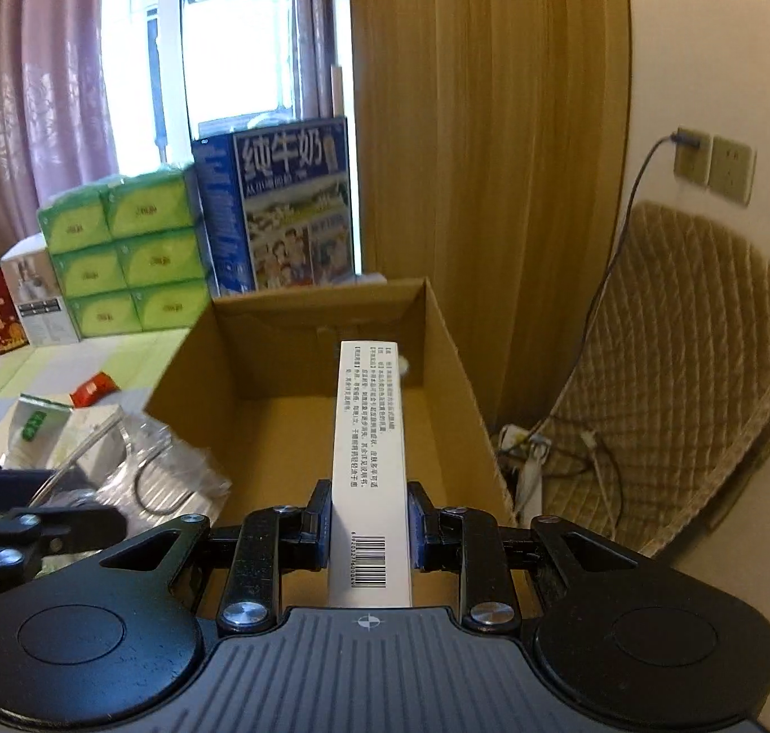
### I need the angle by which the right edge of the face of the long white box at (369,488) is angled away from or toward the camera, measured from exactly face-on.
0 deg

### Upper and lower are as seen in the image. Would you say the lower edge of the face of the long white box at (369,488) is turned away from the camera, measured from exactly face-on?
no

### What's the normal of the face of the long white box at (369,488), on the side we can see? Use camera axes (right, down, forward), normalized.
(0.03, -0.72, -0.69)

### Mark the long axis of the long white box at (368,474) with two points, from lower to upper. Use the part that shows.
(372,607) and (365,341)

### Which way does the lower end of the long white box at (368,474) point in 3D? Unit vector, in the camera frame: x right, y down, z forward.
(0.05, 0.69, -0.72)

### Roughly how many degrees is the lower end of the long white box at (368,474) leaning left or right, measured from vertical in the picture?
1 deg right

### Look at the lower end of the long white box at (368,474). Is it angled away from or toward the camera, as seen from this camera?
toward

